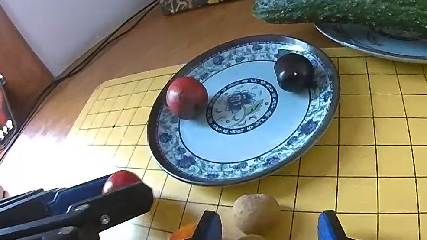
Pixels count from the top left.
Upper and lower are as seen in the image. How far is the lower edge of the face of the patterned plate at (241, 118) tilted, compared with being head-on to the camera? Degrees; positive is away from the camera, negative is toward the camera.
-42
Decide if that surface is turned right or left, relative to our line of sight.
left
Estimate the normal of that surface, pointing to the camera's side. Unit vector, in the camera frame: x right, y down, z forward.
(-0.38, -0.63, -0.68)
